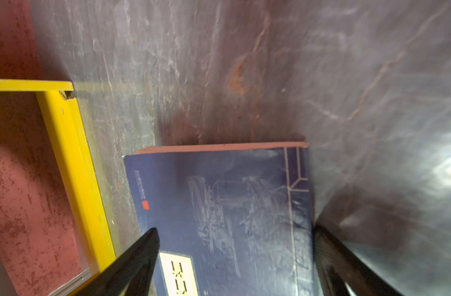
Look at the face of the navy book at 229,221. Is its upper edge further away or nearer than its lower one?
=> Nearer.
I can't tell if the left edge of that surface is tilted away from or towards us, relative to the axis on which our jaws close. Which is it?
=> Away.
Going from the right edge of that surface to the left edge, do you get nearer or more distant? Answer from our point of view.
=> More distant.
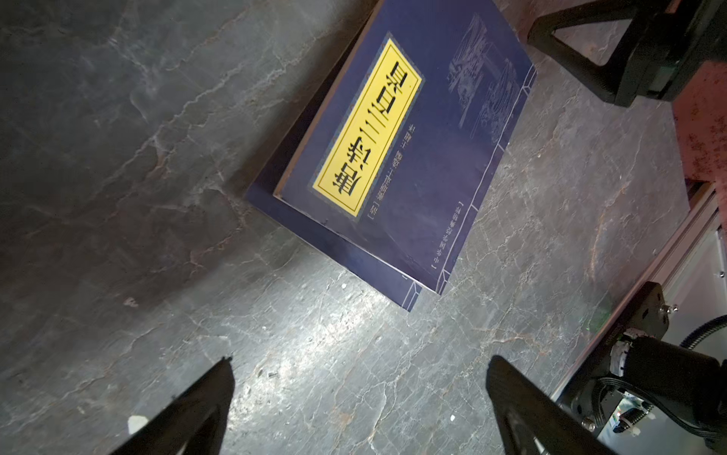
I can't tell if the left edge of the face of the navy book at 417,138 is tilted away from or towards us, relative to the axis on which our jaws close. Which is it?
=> Towards.
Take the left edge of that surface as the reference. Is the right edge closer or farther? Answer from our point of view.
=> Farther.
